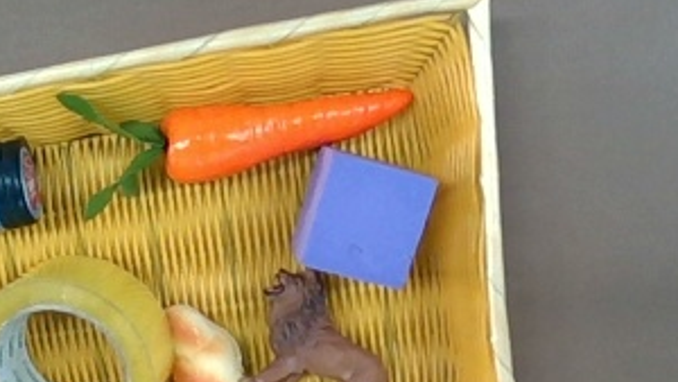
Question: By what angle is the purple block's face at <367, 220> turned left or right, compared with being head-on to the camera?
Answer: right by 7°

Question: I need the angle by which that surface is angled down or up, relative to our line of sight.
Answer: down by 7°

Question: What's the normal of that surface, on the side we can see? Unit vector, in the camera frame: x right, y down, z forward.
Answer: (0.09, 0.09, -0.99)

